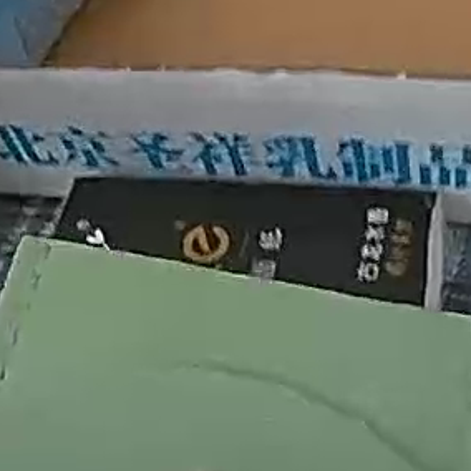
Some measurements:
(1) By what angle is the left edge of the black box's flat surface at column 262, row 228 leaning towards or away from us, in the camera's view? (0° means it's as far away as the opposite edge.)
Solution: 10° away
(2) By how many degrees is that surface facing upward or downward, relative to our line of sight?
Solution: 40° up
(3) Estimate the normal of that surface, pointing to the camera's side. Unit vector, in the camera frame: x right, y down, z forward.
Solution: x=-0.16, y=-0.63, z=-0.76
